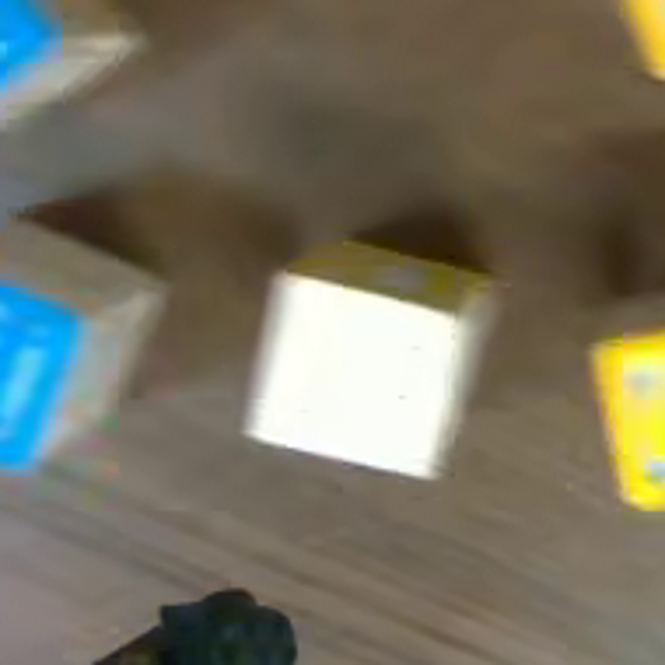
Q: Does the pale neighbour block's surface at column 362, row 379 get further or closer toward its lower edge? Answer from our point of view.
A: further
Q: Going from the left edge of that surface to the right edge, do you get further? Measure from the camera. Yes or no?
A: no
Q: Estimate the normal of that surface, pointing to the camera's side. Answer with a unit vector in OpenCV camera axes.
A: [-0.27, 0.25, -0.93]
